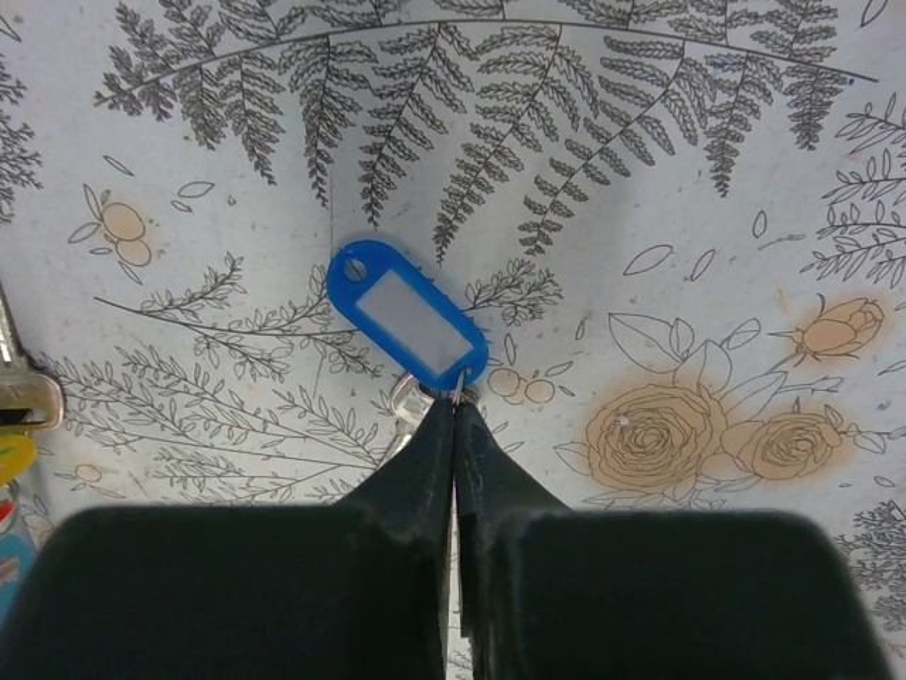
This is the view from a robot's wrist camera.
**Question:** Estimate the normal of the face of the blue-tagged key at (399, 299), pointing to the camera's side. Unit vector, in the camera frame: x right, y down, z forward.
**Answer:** (-0.04, 0.49, -0.87)

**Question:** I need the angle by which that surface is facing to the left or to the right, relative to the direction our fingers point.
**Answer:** 2 degrees left.

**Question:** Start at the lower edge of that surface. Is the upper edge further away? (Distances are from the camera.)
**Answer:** No.

